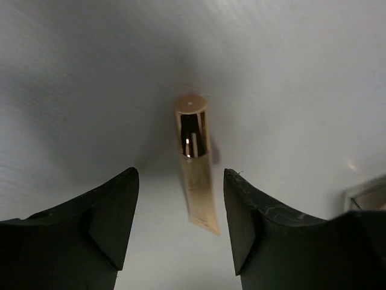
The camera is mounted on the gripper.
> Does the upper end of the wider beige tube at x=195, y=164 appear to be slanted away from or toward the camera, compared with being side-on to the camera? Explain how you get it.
Ends: upper x=189, y=94; lower x=202, y=236
Axis, lower to upper (right, down, forward): (-0.07, -0.73, -0.68)
Result: Toward the camera
